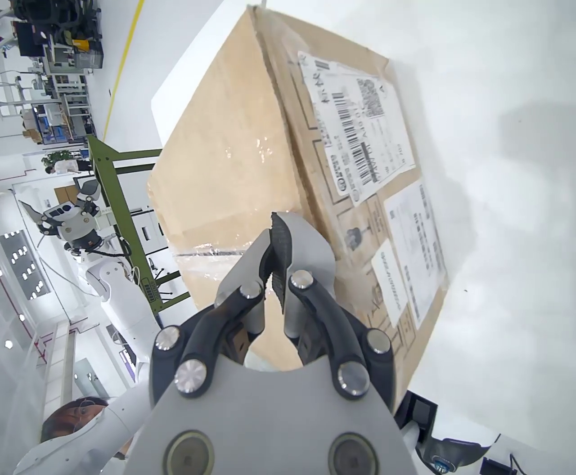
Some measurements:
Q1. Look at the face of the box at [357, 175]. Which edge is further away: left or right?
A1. right

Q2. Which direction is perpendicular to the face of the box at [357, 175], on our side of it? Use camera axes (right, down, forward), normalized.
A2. (0.62, -0.06, -0.79)

